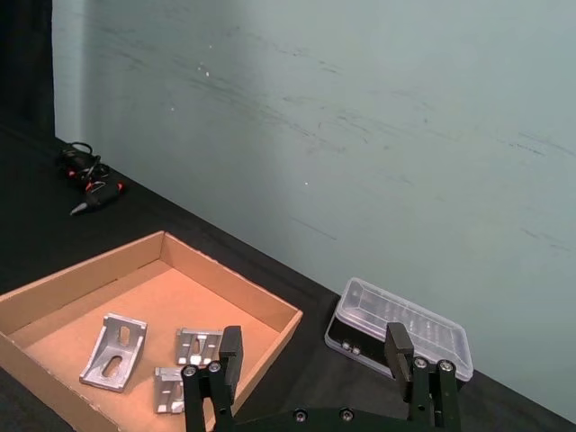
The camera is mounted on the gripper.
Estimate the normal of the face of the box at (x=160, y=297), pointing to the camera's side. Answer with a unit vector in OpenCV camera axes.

(0.31, -0.86, -0.40)

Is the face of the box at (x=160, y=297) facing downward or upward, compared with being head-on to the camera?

Upward

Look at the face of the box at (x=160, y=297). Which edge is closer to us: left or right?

The left edge

